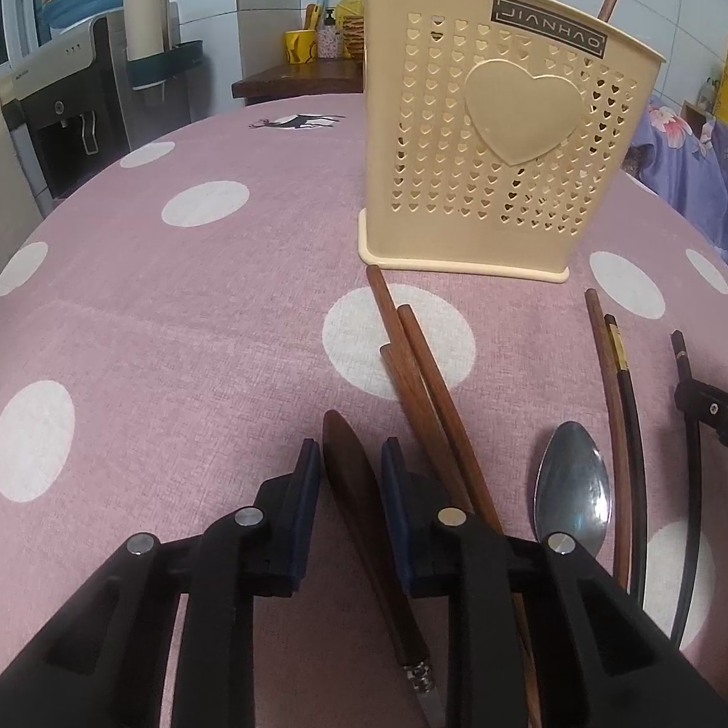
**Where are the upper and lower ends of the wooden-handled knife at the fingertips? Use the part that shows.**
328,411 and 426,690

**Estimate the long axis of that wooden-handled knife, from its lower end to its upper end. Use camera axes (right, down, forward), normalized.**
x=-0.32, y=-0.81, z=0.49

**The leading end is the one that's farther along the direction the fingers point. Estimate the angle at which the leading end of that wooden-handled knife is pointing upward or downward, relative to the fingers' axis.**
Upward by 42 deg.

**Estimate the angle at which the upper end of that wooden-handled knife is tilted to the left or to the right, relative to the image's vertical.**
To the left by 19 deg.

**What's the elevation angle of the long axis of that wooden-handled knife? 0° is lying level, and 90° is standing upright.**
3 deg.

